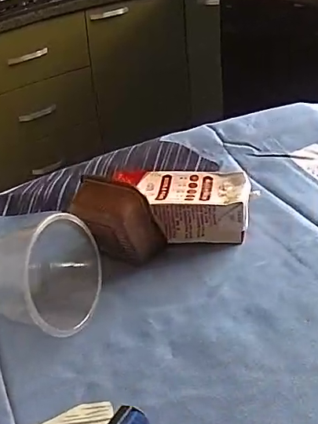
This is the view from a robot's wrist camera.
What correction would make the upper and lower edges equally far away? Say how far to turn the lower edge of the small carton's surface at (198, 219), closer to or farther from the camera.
turn it closer to the camera by 26°
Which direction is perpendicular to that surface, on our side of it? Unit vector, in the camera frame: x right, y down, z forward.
(-0.13, 0.42, -0.90)
